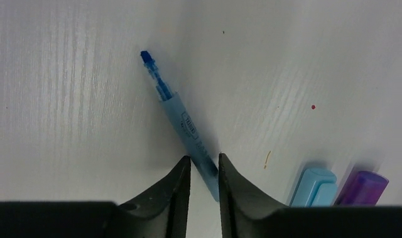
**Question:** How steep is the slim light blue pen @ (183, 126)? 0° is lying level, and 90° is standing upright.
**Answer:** 4 deg

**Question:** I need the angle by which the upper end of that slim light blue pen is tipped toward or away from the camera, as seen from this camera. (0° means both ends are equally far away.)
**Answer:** 22 deg toward

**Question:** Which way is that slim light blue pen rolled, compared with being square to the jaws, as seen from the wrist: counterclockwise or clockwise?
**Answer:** Counterclockwise

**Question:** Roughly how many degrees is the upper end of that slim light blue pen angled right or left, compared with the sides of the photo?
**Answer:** 28 deg left

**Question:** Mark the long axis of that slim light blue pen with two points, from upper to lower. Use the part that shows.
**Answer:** (143, 51) and (222, 198)

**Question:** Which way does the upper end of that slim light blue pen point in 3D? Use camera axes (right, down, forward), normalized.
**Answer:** [-0.42, -0.84, -0.34]

